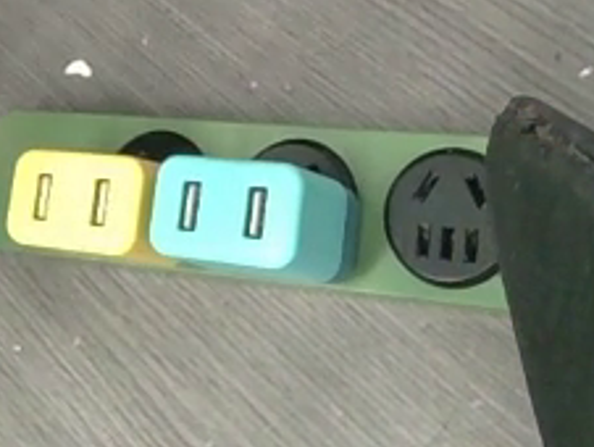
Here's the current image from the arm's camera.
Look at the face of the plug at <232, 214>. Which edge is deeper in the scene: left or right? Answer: The left edge
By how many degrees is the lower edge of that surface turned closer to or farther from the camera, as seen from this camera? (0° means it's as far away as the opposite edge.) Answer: 5 degrees closer to the camera
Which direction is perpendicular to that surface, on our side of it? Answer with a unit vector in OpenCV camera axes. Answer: [-0.36, -0.07, -0.93]
